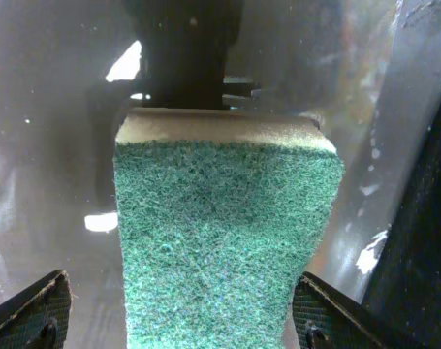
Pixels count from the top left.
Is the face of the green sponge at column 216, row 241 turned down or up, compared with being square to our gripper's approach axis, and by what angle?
3° down.
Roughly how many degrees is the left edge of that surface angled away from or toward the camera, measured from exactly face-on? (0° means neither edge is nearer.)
7° toward the camera.
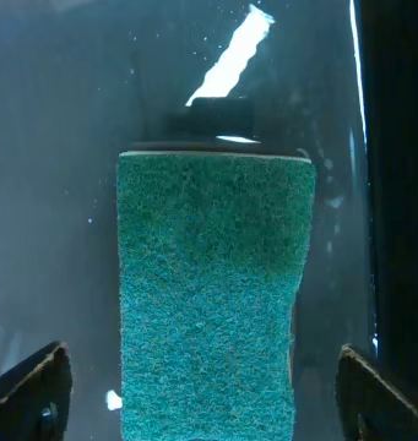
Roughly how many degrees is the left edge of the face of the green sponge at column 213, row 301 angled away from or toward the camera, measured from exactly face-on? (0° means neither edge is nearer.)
1° toward the camera.
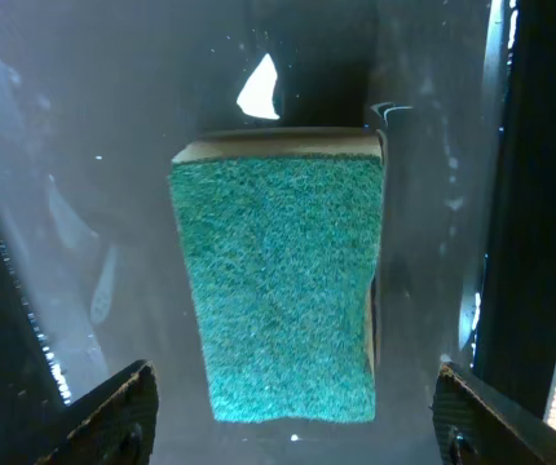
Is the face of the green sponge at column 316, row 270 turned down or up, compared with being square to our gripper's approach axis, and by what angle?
0°.
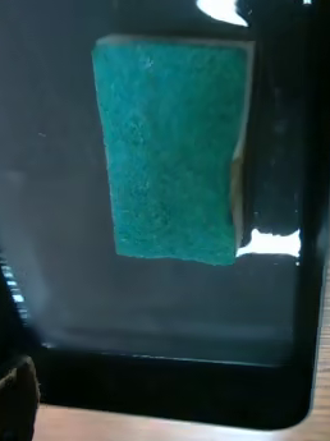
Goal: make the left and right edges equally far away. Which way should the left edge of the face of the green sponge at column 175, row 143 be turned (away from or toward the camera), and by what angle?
Turn it 12° toward the camera.
